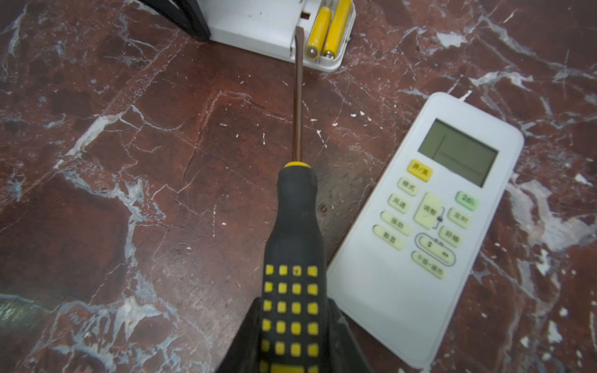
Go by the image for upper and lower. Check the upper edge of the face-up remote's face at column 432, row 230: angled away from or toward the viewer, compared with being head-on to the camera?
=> away
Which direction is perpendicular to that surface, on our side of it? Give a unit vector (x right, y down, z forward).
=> [-0.02, -0.33, -0.94]
